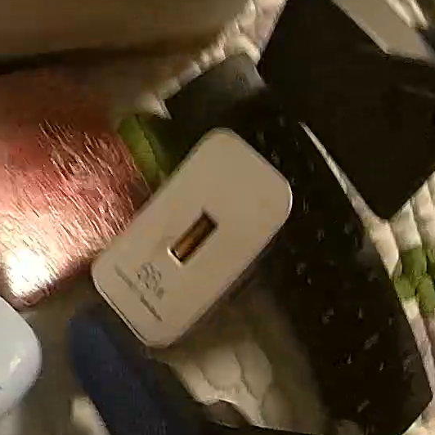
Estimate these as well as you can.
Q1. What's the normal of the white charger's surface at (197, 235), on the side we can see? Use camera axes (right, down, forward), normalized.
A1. x=0.02, y=-0.30, z=-0.95

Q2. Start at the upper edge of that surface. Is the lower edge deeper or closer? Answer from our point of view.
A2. closer

